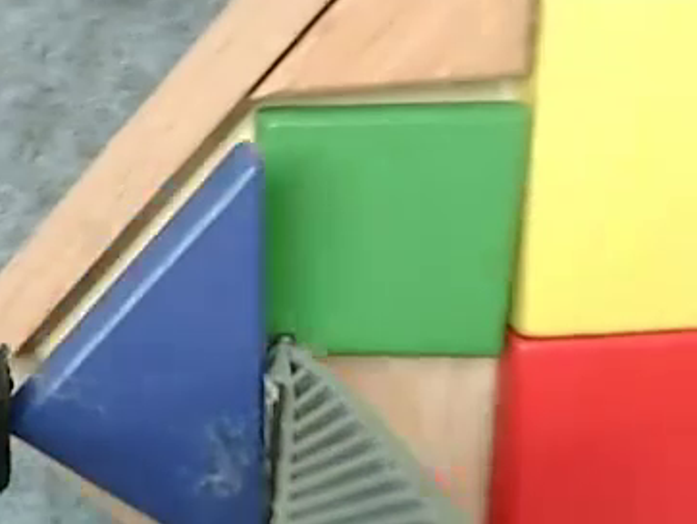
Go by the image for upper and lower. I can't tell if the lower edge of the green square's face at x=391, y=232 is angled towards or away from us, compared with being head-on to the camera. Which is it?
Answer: away
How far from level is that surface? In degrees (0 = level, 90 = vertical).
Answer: 1°
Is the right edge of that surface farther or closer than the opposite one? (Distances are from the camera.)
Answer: farther
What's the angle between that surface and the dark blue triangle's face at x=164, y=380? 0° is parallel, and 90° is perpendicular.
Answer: 4°
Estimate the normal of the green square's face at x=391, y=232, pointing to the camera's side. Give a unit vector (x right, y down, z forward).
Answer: (0.14, 0.29, -0.95)
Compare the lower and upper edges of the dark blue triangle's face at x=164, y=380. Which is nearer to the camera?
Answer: upper
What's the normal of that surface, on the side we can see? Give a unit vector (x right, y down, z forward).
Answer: (0.14, 0.23, -0.96)
